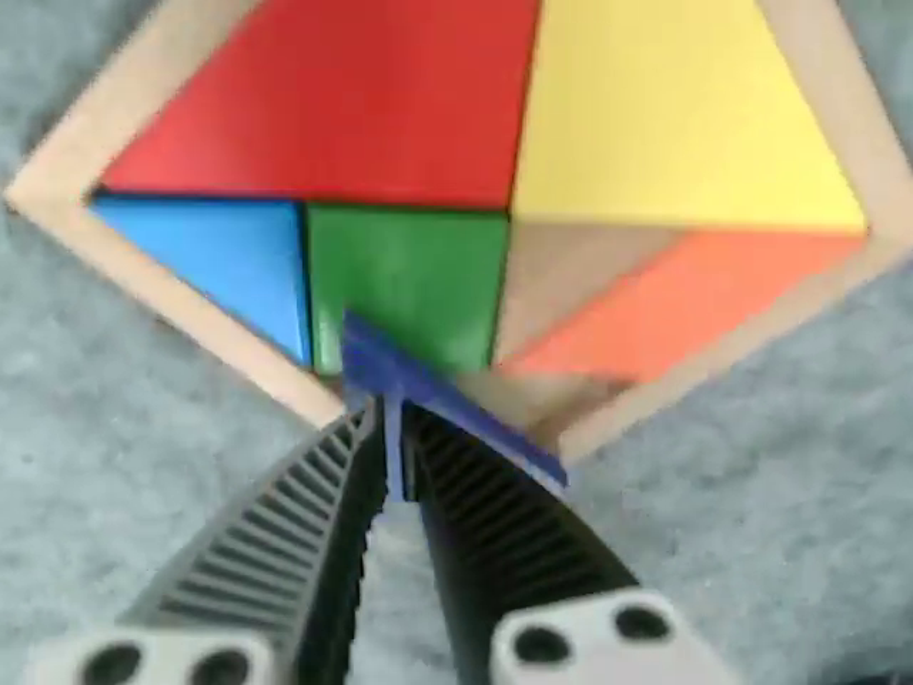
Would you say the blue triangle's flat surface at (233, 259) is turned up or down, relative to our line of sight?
Down.

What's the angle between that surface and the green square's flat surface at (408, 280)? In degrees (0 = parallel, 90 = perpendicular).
1 degree.

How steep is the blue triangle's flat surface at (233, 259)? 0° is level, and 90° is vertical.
2 degrees.

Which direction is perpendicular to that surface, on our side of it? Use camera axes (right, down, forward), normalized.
x=0.02, y=0.62, z=-0.78

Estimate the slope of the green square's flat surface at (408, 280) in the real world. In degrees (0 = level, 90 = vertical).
2 degrees.

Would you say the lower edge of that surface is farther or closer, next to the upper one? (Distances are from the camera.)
Farther.

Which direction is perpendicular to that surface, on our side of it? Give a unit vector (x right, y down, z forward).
x=0.02, y=0.62, z=-0.78

